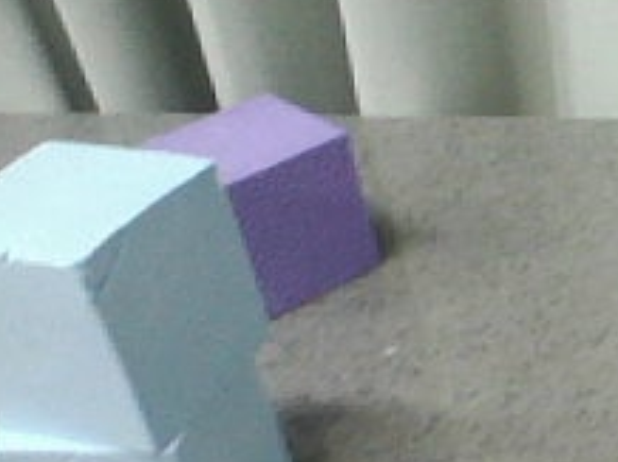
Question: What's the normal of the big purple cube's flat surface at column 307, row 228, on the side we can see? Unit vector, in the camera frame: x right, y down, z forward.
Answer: x=0.54, y=0.29, z=-0.79

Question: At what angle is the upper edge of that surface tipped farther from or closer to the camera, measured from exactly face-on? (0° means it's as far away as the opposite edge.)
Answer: 20° closer.

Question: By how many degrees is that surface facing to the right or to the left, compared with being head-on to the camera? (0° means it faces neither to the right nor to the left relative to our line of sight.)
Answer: 35° right.

